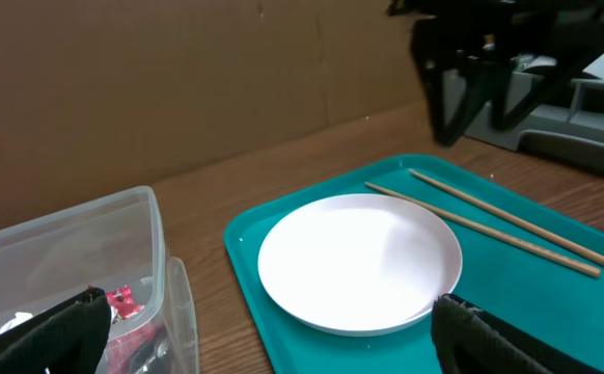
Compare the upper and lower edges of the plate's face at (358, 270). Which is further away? the upper edge
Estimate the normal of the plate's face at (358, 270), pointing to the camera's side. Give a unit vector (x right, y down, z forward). (-0.15, -0.85, -0.50)
